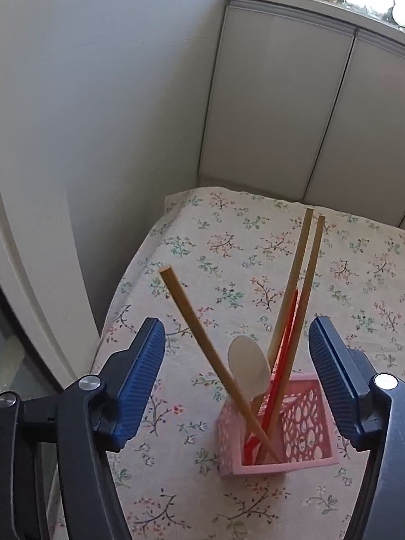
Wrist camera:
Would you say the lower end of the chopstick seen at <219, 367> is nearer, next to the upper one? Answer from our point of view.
no
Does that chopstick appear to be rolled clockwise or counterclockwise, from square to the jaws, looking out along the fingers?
CCW
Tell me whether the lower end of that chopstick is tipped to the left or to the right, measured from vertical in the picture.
right
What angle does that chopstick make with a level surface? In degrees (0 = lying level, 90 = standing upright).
55 deg
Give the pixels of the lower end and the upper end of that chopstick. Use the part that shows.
<280, 462> and <164, 266>
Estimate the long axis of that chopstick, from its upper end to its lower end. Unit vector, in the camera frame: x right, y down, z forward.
x=0.38, y=0.83, z=0.40
